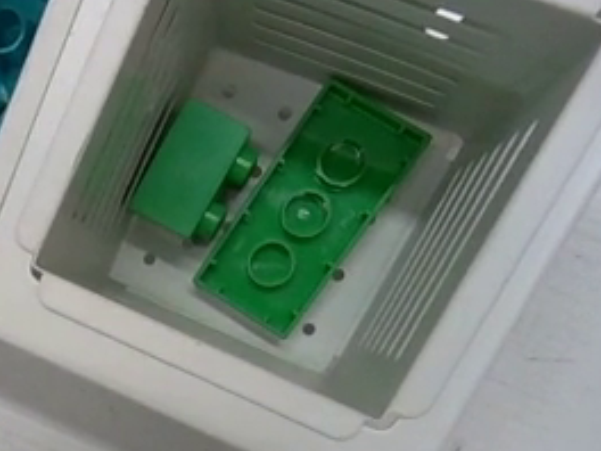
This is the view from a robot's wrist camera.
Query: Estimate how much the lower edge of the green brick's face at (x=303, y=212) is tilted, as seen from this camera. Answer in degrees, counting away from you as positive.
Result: -7
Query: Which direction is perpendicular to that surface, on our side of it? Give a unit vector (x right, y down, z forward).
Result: (0.06, -0.11, -0.99)
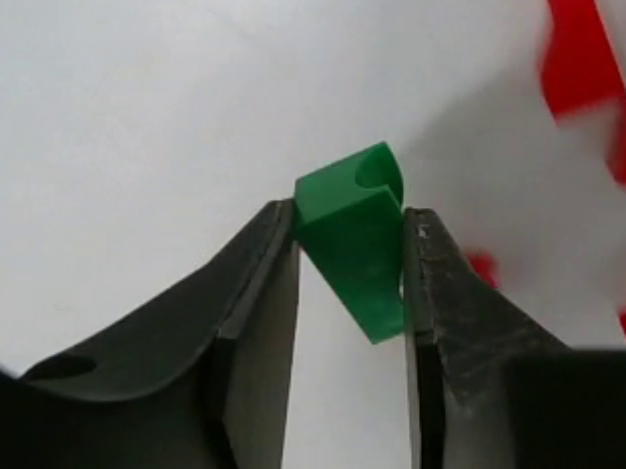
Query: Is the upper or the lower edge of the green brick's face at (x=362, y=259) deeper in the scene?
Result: lower
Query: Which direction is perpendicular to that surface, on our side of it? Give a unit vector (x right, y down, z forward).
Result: (0.06, 0.65, -0.76)
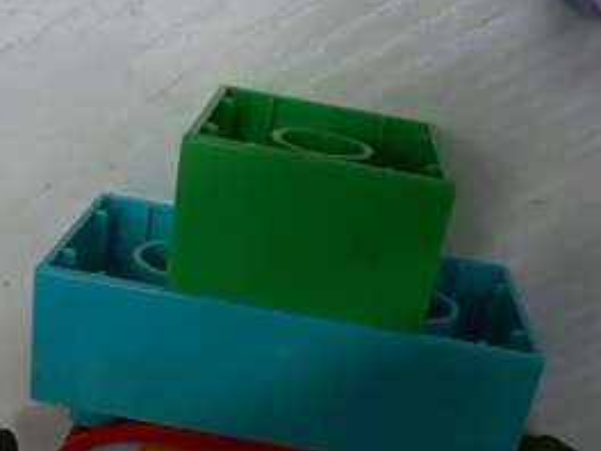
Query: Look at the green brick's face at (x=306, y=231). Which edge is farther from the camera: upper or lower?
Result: lower
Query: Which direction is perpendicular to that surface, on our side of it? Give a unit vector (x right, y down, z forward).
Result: (-0.05, 0.31, -0.95)
